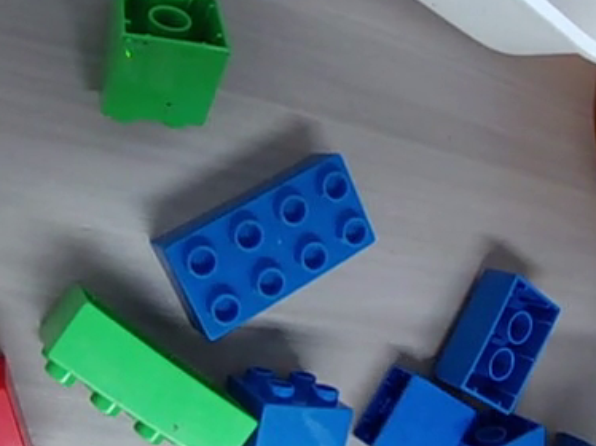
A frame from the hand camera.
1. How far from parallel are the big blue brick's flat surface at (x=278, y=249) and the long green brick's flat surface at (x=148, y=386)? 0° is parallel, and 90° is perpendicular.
2°
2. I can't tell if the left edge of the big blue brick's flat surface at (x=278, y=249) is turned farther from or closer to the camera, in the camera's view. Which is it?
Closer to the camera
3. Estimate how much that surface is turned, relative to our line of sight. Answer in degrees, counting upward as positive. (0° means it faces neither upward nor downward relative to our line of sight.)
-3
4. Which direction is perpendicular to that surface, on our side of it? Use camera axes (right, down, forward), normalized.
(0.43, 0.02, -0.90)
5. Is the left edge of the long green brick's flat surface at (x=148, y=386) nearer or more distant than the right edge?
Nearer
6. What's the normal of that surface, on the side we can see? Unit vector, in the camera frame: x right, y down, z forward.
(0.44, 0.06, -0.89)
